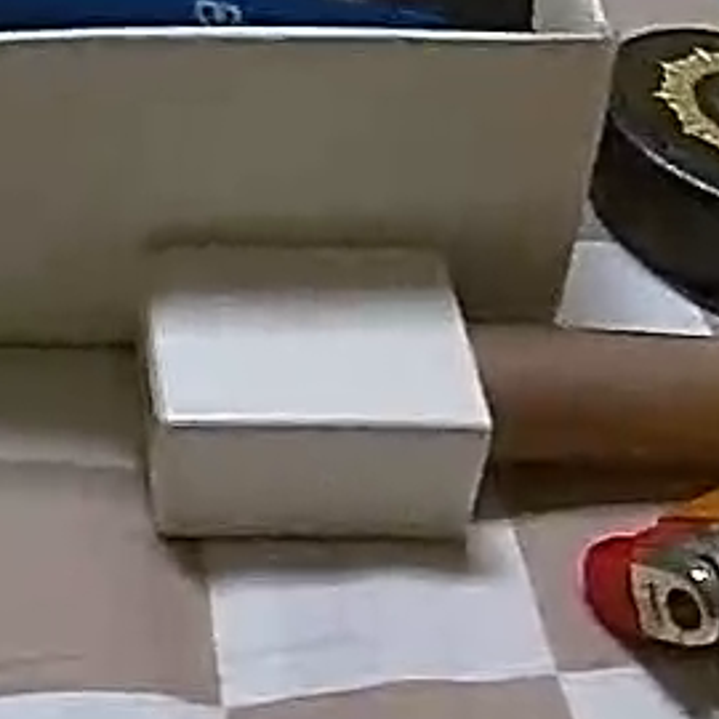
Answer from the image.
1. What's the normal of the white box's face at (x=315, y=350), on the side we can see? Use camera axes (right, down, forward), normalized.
x=0.12, y=-0.73, z=-0.67
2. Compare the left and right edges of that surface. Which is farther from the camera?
right
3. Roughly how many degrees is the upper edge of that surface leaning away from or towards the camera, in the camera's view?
47 degrees away
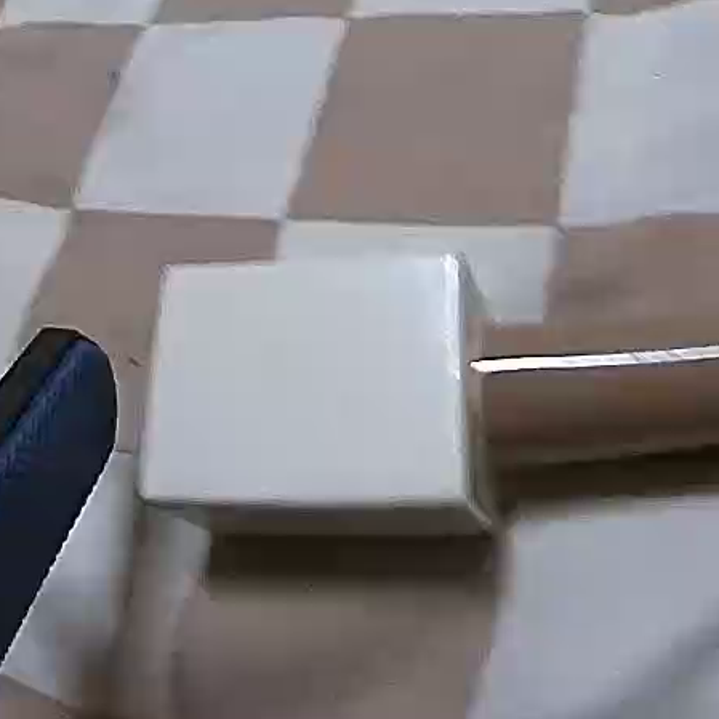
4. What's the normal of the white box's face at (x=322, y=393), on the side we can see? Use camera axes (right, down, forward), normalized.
x=-0.30, y=-0.33, z=-0.89
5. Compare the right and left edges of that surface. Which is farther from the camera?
left
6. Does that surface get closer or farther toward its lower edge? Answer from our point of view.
closer
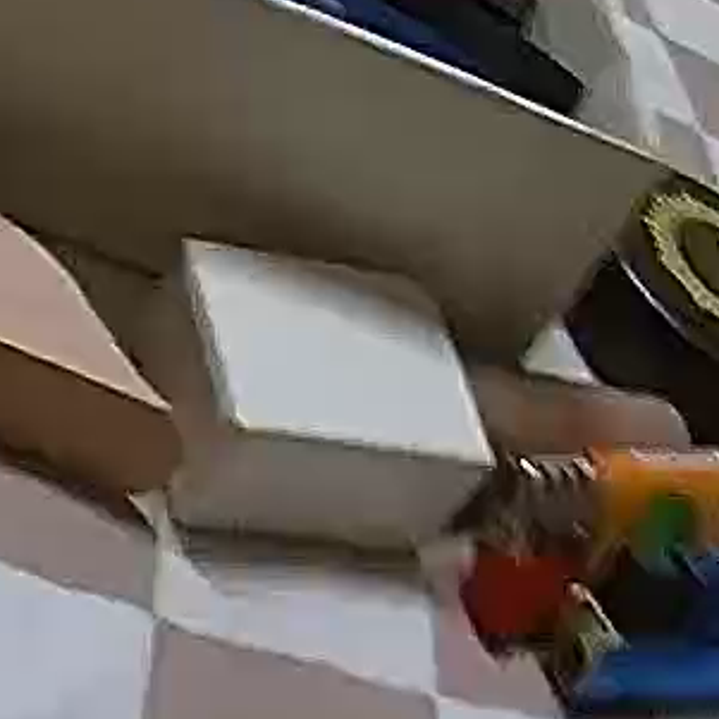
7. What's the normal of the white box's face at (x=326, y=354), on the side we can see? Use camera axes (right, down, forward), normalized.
x=0.45, y=-0.64, z=-0.63
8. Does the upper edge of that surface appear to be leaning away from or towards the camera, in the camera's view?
away
